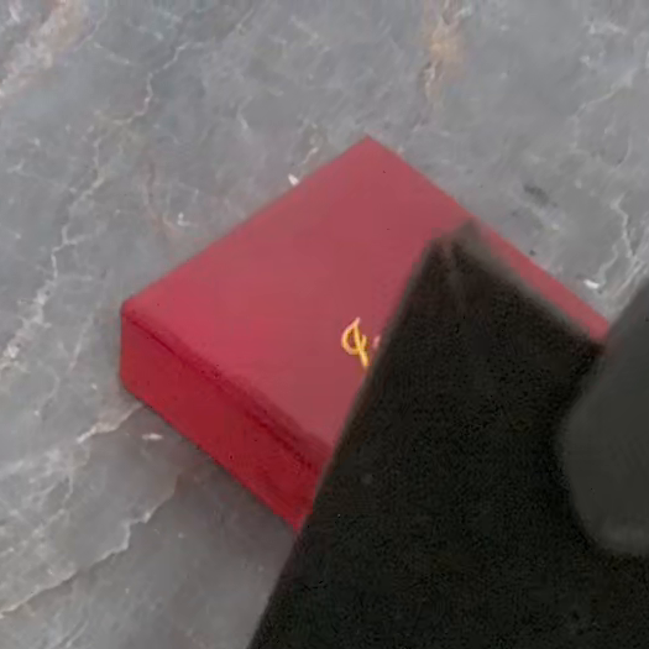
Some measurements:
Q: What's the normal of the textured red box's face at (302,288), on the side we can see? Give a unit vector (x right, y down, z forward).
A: (0.22, -0.74, -0.64)
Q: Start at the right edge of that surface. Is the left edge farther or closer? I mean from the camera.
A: Closer.
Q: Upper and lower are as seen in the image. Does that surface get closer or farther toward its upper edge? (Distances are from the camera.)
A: Farther.
